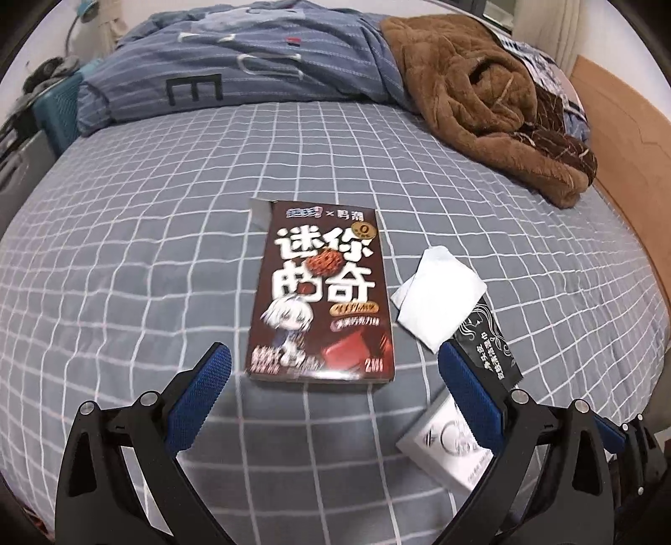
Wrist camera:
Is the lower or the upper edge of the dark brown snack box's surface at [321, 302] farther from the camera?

the upper edge

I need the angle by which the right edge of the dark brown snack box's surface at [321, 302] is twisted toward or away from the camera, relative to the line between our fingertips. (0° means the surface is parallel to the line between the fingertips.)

away from the camera by 5°

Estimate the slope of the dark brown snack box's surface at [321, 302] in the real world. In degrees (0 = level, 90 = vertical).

3°

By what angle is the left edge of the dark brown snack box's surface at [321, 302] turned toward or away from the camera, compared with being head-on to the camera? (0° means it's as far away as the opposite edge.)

toward the camera by 4°

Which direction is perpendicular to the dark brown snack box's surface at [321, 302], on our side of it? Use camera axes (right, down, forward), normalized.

[0.11, -0.56, -0.82]

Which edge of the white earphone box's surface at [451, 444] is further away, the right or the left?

the right edge

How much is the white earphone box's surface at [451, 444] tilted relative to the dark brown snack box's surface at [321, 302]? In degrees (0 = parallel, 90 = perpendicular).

6°

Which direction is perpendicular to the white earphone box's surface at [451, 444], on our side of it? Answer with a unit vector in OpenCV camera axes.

[0.09, -0.64, -0.76]

